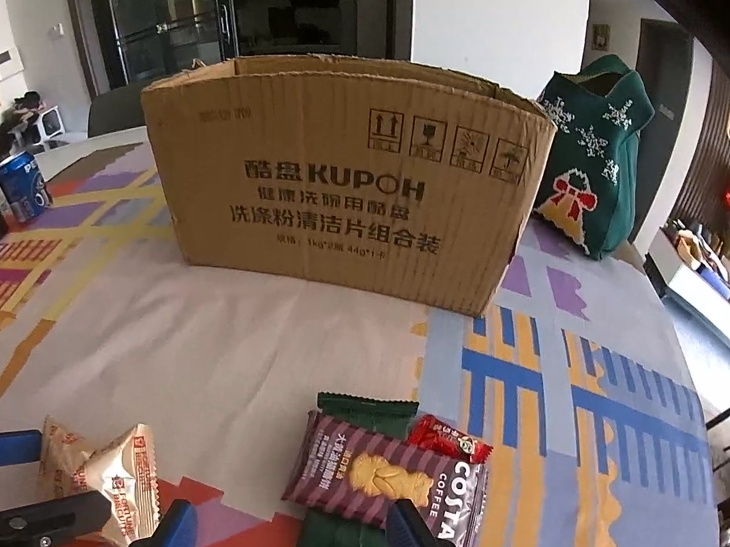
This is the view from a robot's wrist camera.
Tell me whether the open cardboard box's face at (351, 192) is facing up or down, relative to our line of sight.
Down
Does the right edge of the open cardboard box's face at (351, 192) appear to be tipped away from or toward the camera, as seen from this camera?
Toward
